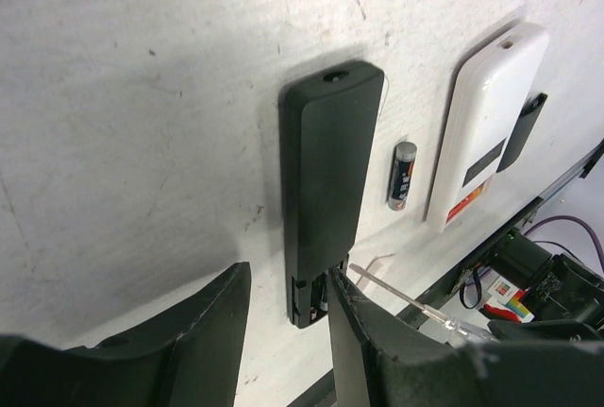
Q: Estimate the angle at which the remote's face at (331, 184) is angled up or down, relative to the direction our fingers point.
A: 1 degree up
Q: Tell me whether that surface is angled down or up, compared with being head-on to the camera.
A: down
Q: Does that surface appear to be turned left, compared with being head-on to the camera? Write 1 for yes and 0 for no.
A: 0
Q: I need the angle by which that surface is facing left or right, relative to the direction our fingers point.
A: 40 degrees right
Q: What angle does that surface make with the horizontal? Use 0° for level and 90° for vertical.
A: 1 degree
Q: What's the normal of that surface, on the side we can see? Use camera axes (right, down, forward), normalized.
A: x=0.64, y=0.55, z=-0.54
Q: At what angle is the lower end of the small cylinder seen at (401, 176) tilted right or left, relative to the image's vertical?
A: 11 degrees left
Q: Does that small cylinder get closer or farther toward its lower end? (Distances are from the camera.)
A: farther
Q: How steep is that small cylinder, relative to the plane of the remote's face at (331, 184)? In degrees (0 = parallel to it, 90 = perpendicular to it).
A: 0 degrees
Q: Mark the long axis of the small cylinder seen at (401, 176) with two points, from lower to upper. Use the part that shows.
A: (394, 211) and (407, 141)
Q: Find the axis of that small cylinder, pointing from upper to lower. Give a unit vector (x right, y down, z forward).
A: x=0.08, y=0.66, z=0.75
